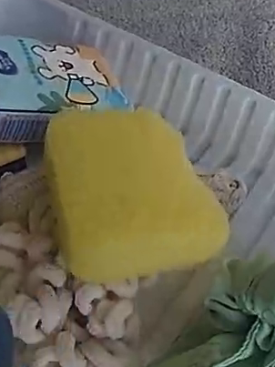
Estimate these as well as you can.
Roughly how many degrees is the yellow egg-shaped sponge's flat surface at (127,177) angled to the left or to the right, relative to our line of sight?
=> 6° right.
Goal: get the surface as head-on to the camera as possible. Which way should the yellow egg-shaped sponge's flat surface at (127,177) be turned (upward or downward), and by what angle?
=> Turn it 38° down.
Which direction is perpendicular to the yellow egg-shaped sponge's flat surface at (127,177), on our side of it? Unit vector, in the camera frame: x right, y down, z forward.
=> (0.10, -0.61, -0.79)
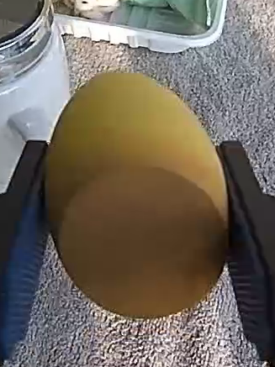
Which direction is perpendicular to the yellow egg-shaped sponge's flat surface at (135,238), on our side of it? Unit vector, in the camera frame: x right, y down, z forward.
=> (-0.03, 0.43, -0.90)
